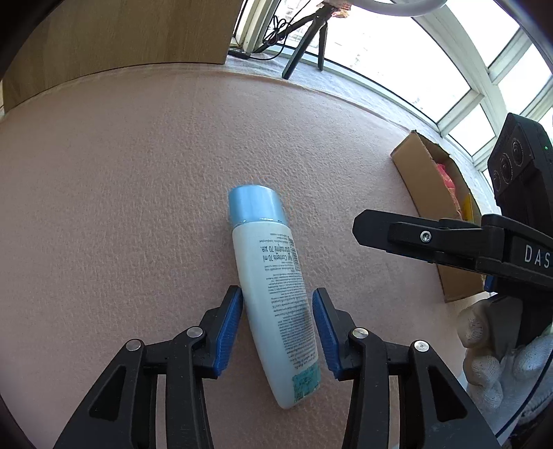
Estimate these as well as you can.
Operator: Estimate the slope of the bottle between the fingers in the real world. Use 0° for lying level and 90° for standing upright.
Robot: 3°
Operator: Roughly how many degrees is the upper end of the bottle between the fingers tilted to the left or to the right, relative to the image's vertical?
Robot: 13° left
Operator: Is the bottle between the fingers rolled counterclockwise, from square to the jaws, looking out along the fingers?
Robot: yes
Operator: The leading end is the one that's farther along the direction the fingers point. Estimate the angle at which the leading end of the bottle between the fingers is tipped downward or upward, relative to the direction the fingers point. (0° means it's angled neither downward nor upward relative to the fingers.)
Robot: 56° up
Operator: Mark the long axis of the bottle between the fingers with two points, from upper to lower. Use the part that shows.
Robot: (251, 183) and (302, 405)
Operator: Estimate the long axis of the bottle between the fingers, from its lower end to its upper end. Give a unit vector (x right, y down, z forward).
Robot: x=-0.22, y=-0.91, z=0.35
